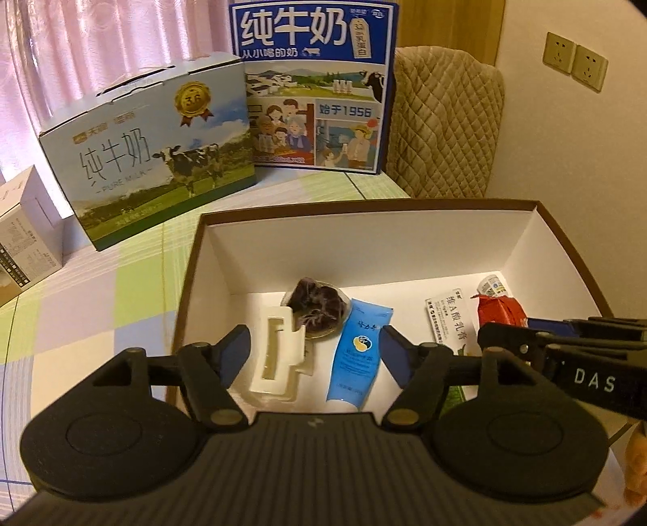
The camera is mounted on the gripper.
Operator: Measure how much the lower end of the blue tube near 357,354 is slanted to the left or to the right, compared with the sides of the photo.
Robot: 13 deg left
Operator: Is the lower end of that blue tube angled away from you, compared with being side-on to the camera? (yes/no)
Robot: no
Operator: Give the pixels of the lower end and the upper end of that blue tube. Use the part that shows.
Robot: 345,405 and 368,302
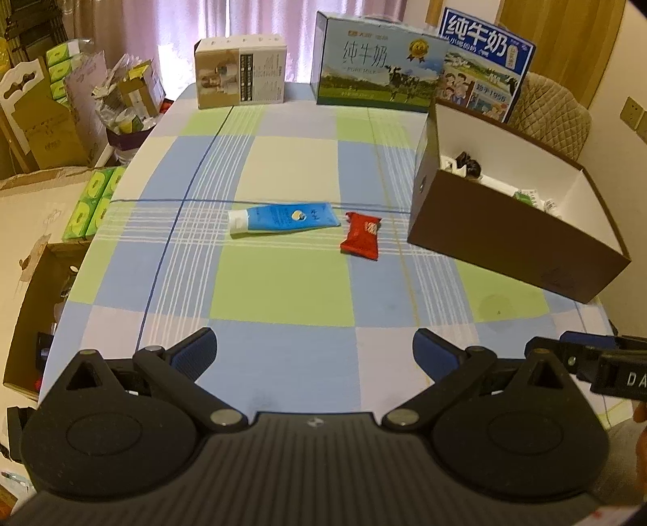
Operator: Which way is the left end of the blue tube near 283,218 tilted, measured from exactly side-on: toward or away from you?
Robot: toward
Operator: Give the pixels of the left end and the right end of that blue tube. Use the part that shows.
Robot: 227,224 and 339,214
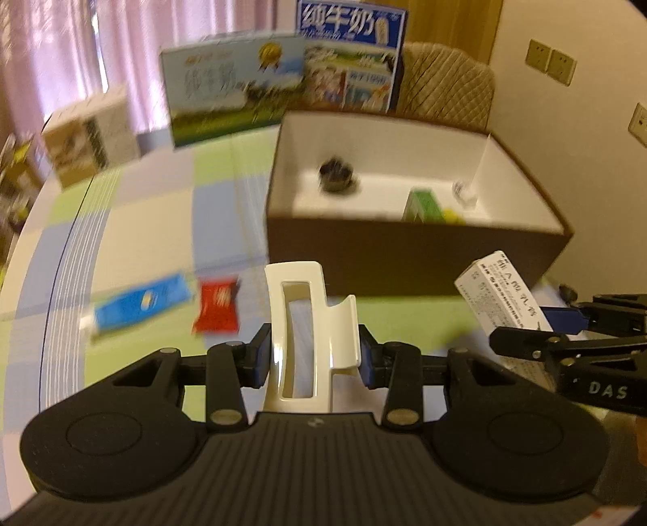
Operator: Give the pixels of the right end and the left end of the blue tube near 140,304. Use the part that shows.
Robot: 189,284 and 93,324
